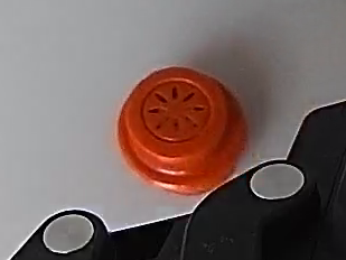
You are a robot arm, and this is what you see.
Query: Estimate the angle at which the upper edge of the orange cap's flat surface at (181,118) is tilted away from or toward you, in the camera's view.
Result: Away from me by 27°.
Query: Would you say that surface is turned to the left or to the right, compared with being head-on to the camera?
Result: To the left.
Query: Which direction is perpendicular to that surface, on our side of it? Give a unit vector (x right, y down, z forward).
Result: [-0.16, -0.44, -0.89]
